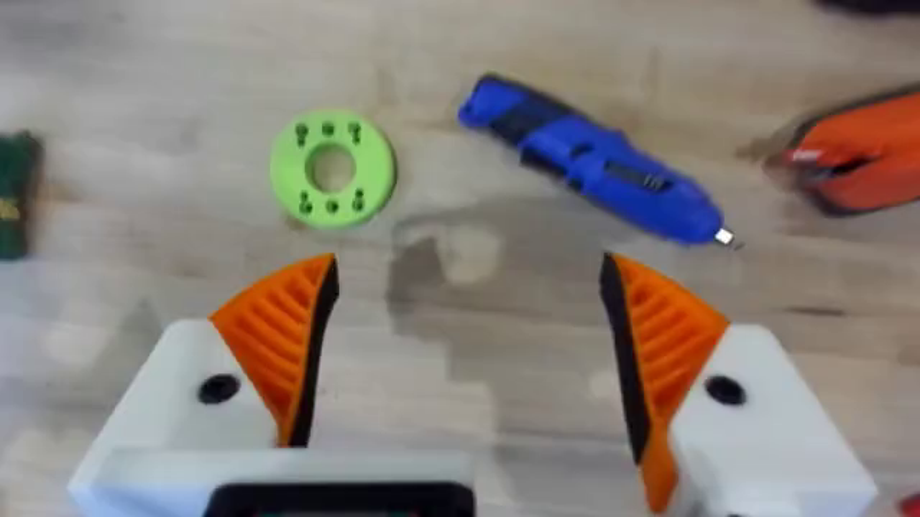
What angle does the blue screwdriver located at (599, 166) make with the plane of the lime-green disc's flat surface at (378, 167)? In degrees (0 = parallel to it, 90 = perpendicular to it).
1°
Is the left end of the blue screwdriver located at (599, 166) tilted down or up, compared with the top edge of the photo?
up
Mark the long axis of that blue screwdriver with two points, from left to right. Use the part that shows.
(470, 90) and (737, 247)
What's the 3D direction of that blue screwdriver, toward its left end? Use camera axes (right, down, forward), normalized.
[-0.86, -0.51, 0.02]
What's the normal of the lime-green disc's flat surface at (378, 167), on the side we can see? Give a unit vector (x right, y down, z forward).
[-0.01, -0.01, -1.00]
